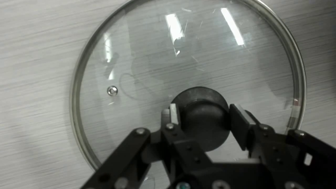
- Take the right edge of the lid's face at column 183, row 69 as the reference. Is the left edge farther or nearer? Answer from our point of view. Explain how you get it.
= Normal (right, down, forward): x=0.07, y=0.26, z=-0.96
Result: Nearer
